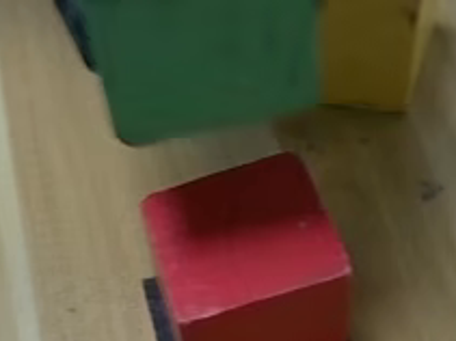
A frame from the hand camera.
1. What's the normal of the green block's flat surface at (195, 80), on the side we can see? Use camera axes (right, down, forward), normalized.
[0.17, 0.52, -0.84]
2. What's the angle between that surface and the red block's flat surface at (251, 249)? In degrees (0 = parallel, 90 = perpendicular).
77°
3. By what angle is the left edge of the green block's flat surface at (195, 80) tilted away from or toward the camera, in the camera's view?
9° toward the camera
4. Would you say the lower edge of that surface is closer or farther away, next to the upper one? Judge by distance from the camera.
Farther away
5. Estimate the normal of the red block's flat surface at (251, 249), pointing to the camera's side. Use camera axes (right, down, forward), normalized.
[-0.06, -0.70, -0.72]
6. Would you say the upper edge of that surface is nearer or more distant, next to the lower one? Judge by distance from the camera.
More distant
